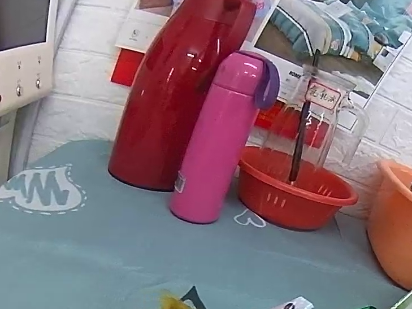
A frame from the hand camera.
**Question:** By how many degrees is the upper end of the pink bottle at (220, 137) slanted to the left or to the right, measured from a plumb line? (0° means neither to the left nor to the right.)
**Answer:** 0°.

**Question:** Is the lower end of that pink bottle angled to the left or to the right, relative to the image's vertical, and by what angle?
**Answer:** To the left by 21°.

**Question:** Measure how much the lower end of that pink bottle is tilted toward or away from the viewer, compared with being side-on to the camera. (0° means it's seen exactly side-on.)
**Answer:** Away from the viewer by 16°.

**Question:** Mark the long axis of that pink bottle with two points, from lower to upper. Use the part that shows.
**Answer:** (192, 223) and (256, 53)

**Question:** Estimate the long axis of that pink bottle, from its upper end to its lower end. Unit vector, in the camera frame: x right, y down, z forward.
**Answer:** [-0.28, 0.91, 0.31]

